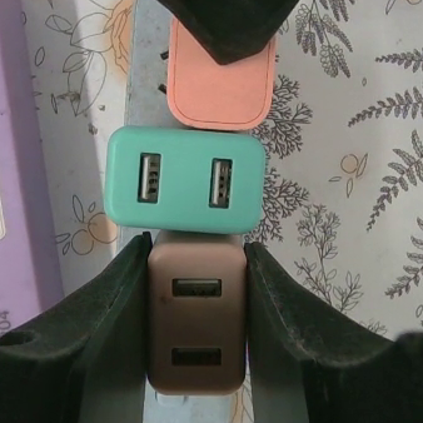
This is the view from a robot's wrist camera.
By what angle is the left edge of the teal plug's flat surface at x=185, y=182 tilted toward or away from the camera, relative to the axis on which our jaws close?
1 deg toward the camera.
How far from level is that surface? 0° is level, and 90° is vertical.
3 deg.
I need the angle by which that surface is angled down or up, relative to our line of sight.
2 deg down.
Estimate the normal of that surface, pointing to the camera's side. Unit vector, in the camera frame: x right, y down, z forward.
(0.02, 0.09, -1.00)
